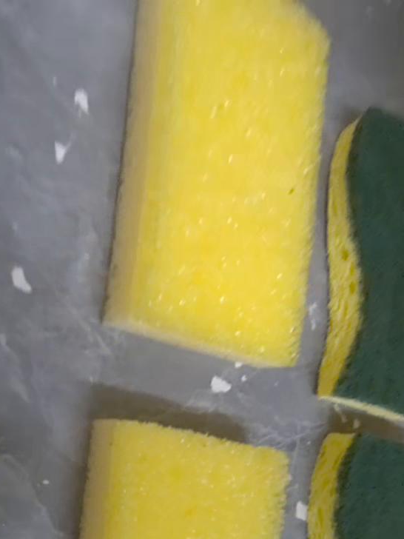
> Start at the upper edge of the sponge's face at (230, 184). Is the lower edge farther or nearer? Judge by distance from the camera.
Nearer.
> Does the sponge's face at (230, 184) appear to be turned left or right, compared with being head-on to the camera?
Right.
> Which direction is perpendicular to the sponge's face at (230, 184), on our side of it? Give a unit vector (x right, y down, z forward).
(0.64, -0.20, -0.74)
